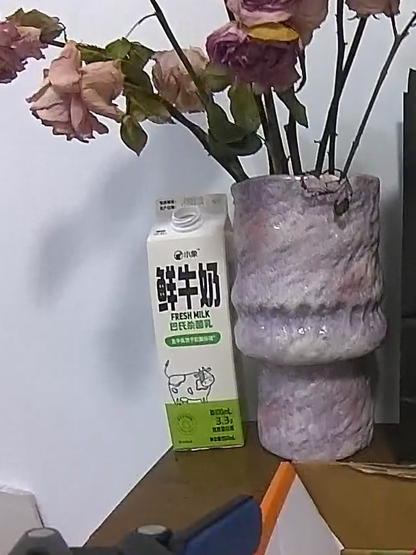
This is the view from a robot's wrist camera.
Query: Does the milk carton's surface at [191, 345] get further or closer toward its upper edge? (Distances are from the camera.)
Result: closer
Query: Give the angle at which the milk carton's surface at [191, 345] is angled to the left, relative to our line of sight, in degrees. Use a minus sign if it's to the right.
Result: 11
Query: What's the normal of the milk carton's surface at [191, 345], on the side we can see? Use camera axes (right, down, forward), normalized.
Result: [-0.17, 0.10, -0.98]
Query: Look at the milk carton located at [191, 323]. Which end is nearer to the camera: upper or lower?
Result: the upper end
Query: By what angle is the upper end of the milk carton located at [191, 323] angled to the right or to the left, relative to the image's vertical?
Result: 5 degrees to the left
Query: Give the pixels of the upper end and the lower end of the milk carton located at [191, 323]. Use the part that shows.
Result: [184, 195] and [207, 450]
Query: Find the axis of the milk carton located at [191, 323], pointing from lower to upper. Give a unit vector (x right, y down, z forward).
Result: [-0.08, -0.99, -0.08]
